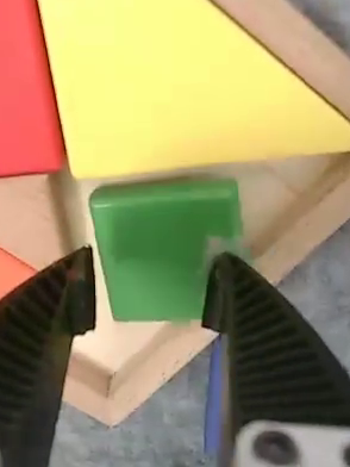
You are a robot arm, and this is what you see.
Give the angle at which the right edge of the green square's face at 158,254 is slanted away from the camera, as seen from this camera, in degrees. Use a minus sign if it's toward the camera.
0
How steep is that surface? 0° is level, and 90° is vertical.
2°
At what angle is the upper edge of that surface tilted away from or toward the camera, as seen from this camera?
Toward the camera by 33°
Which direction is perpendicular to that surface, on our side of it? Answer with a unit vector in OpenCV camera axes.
(0.03, 0.51, -0.86)
